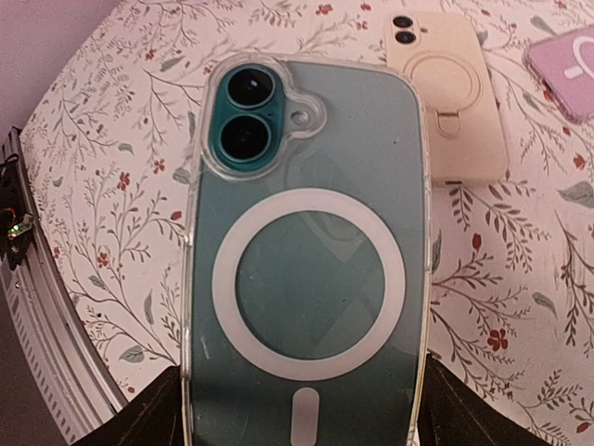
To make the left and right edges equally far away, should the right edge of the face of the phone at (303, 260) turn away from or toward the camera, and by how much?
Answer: Turn it 4 degrees toward the camera.
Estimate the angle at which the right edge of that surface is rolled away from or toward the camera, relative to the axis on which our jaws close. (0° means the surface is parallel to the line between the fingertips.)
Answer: 3 degrees away.
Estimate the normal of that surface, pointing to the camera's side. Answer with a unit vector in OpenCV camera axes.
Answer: (0.04, -0.14, -0.99)
